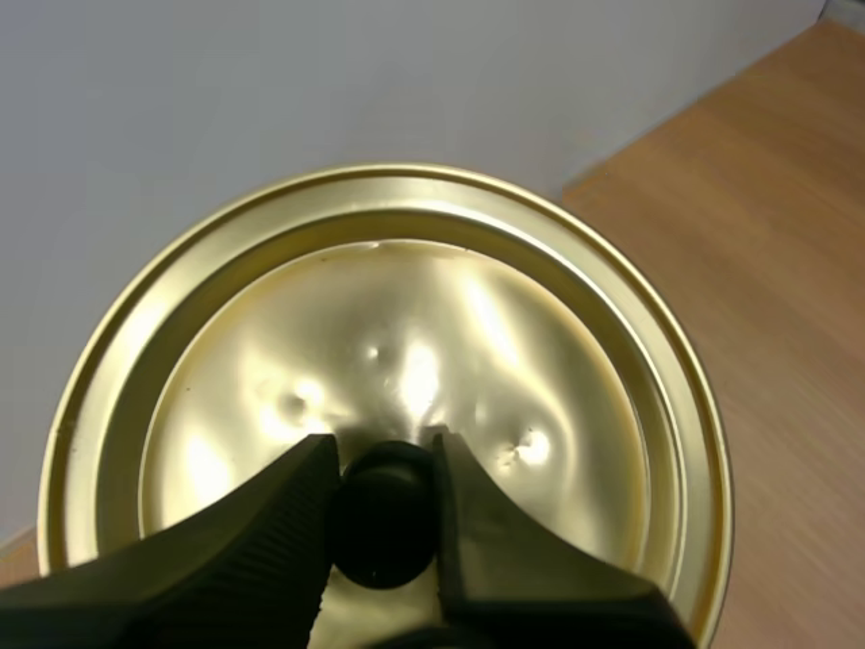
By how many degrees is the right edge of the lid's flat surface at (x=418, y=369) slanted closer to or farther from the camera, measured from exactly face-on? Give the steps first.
Normal (right, down, forward): (-0.01, -0.15, -0.99)
Result: Closer by 2 deg
